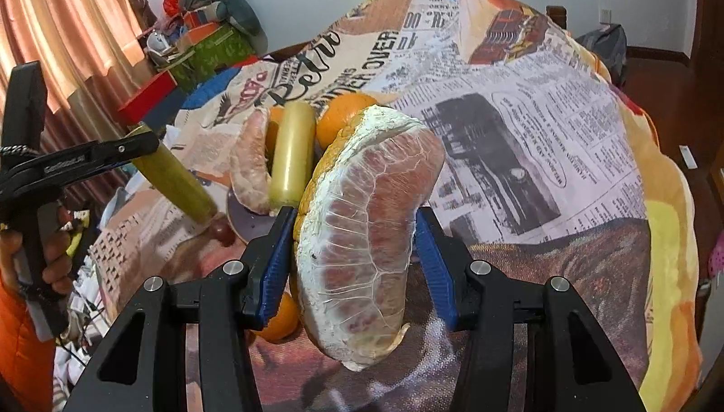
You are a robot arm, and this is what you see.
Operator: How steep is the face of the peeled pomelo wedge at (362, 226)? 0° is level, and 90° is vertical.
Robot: 50 deg
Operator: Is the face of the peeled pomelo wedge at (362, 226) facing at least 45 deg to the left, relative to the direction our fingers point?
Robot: no
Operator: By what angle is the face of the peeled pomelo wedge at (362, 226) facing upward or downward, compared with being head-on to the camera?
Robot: 1 deg up
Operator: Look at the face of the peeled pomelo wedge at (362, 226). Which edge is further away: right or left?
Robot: right
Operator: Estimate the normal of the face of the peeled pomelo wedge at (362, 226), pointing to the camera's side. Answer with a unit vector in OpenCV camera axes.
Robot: (0.41, -0.08, -0.91)
